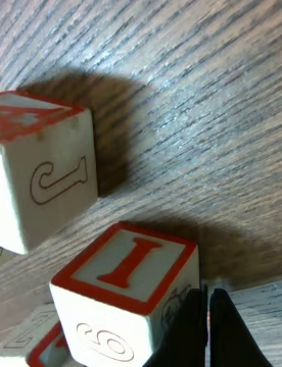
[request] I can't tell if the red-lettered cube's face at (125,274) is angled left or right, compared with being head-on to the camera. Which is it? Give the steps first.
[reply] Normal (right, down, forward): x=-0.08, y=-0.87, z=-0.48
Result: Left
